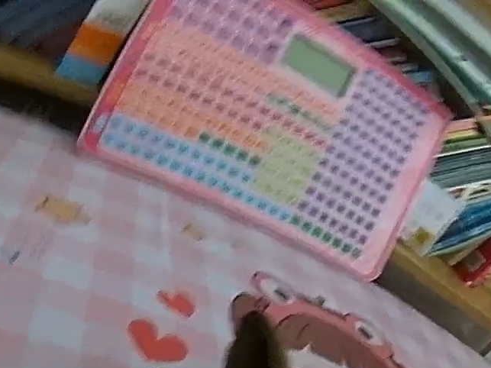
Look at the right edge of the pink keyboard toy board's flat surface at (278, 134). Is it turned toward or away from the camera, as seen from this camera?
away from the camera
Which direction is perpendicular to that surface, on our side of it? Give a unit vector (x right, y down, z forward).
x=0.38, y=0.00, z=-0.92
